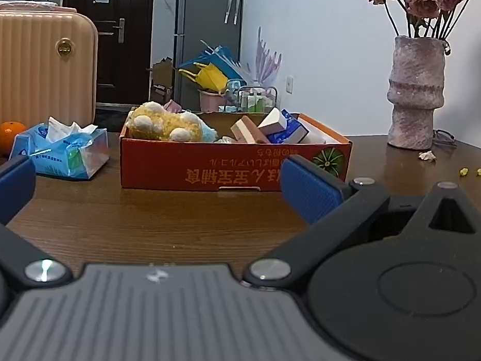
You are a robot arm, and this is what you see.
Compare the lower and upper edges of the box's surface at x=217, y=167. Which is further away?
Lower
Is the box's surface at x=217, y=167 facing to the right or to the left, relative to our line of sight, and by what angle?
Right by 8°
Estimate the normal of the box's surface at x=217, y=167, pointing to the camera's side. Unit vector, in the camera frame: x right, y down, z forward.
x=0.19, y=0.41, z=-0.89
